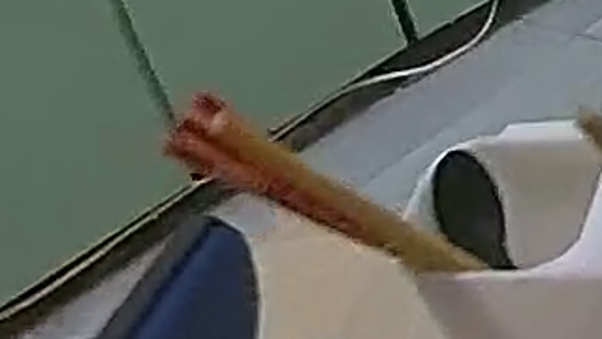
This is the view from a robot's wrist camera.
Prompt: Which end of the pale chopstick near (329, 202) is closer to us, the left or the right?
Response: The left end

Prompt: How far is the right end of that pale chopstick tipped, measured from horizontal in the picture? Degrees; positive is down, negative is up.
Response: 28

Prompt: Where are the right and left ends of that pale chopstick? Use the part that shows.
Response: (483, 278) and (179, 119)

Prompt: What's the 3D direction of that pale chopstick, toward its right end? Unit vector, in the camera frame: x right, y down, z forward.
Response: (0.80, 0.42, 0.43)

